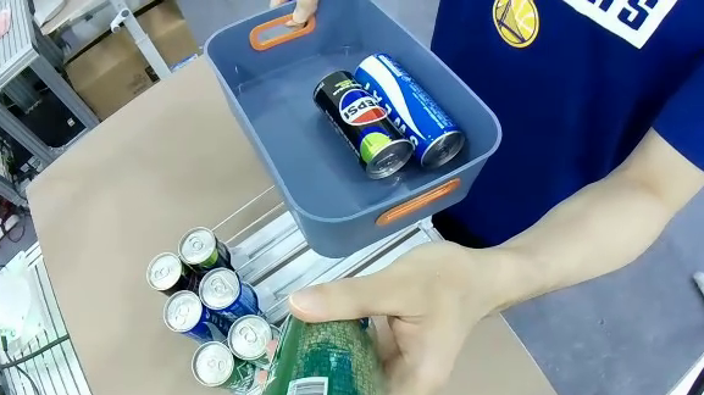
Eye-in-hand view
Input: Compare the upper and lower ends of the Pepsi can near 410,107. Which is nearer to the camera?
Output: lower
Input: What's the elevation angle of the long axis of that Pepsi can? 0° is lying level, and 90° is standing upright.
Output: 3°
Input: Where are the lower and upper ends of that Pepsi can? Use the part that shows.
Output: 451,159 and 366,58
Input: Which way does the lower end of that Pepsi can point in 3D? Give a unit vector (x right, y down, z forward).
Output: [0.50, 0.77, -0.40]
